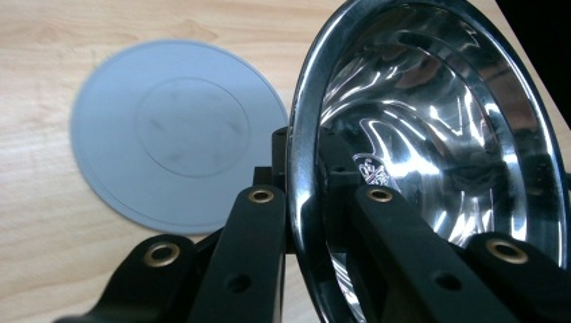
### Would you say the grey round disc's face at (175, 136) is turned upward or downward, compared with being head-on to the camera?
upward

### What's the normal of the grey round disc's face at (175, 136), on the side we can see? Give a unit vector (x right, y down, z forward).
(0.38, -0.32, -0.87)

